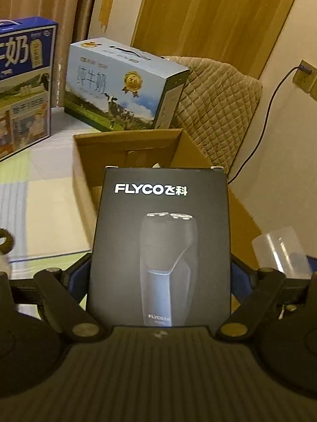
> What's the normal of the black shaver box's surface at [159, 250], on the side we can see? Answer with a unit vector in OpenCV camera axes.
[-0.03, -0.38, -0.92]
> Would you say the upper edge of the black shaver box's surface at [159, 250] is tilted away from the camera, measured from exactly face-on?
Yes
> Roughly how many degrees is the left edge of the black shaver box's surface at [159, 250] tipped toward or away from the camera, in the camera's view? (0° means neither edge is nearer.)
2° away from the camera
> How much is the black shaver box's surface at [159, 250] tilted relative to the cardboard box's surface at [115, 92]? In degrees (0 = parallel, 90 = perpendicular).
66°
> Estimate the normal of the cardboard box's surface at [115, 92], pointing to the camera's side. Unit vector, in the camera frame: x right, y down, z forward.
[-0.46, 0.59, -0.67]
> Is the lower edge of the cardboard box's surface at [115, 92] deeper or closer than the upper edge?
Deeper
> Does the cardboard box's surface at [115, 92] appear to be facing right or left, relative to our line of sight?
Left
